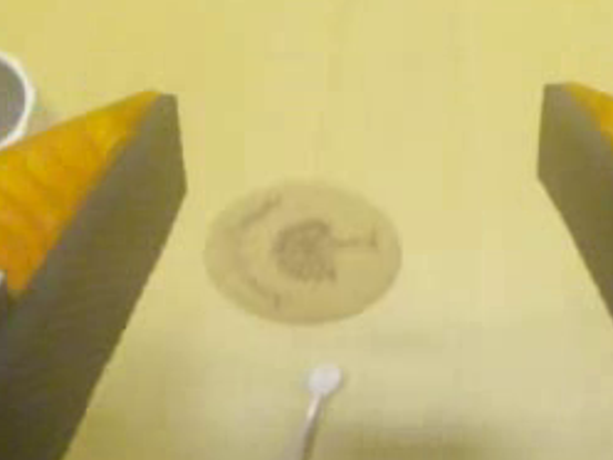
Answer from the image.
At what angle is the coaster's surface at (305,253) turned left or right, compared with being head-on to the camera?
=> 7 degrees left.
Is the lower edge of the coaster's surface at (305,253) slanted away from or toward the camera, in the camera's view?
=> Toward the camera.
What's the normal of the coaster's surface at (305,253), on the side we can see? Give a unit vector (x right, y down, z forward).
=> (-0.12, -0.39, -0.91)
